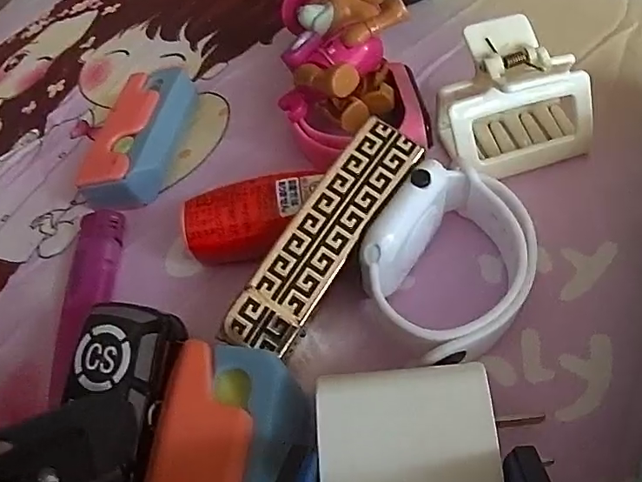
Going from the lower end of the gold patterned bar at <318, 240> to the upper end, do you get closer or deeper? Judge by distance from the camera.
deeper
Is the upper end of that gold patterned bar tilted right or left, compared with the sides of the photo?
right
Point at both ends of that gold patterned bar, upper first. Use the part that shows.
<399, 129> and <242, 353>
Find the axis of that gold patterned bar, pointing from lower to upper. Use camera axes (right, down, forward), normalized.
x=0.57, y=-0.81, z=0.16
